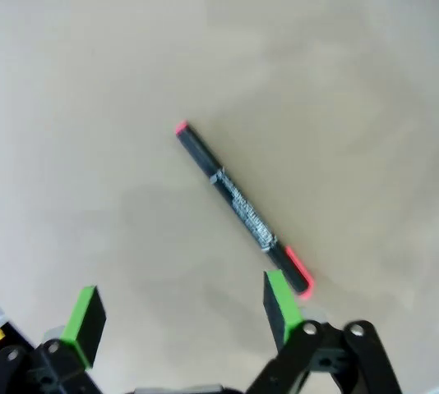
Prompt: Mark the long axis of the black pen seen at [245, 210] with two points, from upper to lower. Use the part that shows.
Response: [176, 127] and [310, 296]

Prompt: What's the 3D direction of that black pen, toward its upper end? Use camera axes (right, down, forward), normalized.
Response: (-0.62, -0.75, -0.21)

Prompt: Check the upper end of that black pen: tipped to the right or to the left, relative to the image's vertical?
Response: left

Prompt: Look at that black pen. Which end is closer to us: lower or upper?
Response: upper

